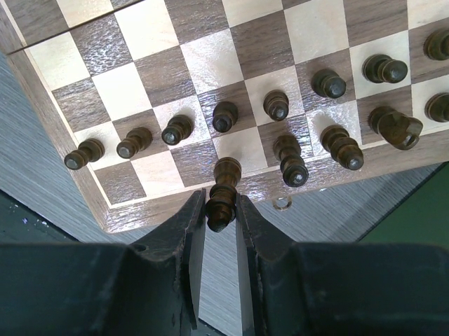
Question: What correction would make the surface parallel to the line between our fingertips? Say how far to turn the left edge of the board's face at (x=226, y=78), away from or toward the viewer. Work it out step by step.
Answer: Normal (right, down, forward): (-0.10, 0.41, -0.91)
Line between the fingertips: (1.00, 0.01, 0.00)
Result: Turn it 5° toward the viewer

